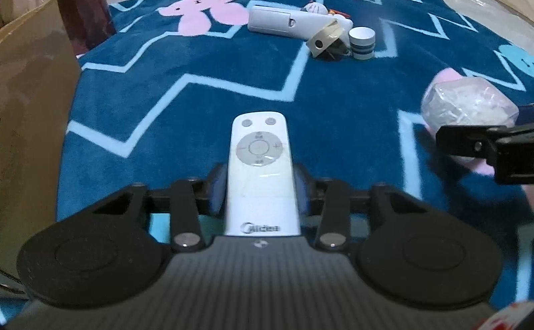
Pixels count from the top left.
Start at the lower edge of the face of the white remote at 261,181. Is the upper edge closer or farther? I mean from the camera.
Farther.

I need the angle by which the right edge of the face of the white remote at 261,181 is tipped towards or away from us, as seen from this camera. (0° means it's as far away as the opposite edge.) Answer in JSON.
{"direction": "towards", "degrees": 6}

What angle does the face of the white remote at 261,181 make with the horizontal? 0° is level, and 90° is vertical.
6°.

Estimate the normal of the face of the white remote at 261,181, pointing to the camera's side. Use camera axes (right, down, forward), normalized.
x=-0.06, y=-0.66, z=-0.75

